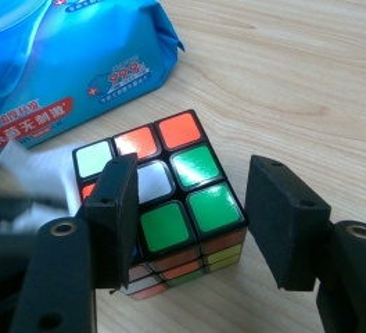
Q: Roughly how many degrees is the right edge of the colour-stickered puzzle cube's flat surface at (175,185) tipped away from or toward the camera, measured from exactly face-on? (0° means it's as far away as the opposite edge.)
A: toward by 5 degrees
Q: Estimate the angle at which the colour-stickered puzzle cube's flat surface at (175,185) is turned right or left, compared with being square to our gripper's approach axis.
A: left by 10 degrees
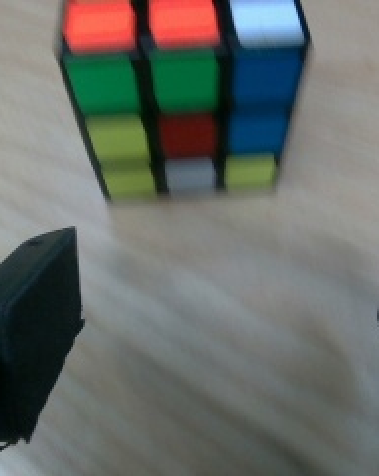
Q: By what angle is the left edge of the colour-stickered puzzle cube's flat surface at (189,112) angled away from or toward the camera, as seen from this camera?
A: toward by 6 degrees
